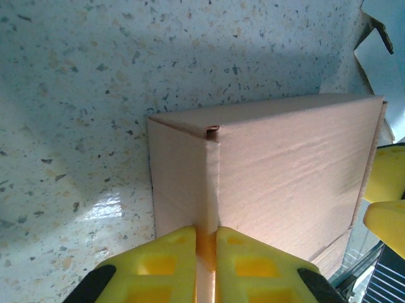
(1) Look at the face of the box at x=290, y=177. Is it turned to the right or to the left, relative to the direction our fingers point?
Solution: right
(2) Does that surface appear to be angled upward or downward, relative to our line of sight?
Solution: down
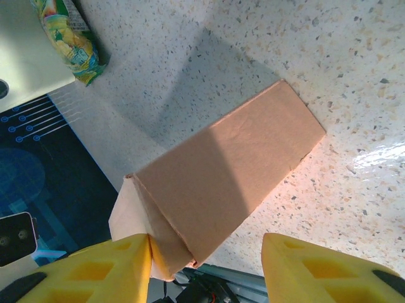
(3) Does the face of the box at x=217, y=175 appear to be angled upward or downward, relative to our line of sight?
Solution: up
